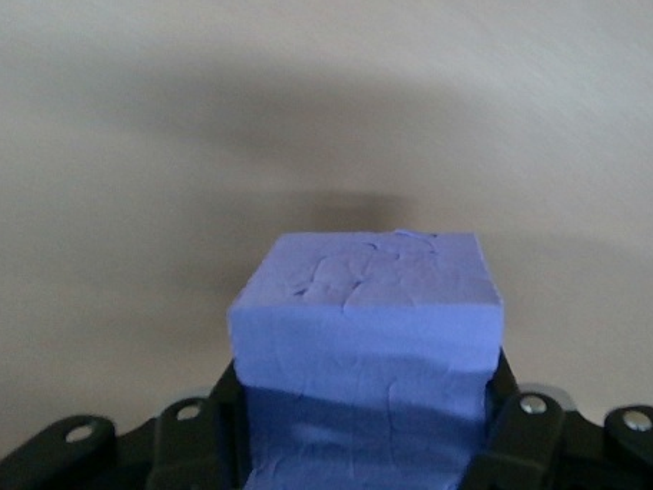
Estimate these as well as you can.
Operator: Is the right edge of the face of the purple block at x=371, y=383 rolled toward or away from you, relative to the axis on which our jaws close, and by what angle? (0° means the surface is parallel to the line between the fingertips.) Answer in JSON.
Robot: {"direction": "toward", "degrees": 2}
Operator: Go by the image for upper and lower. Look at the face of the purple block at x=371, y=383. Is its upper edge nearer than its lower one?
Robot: yep
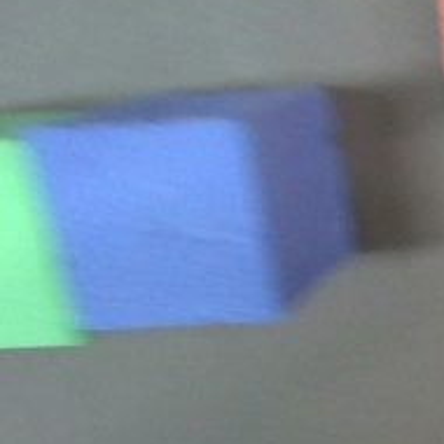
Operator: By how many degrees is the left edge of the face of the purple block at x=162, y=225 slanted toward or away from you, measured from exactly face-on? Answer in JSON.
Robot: {"direction": "away", "degrees": 29}
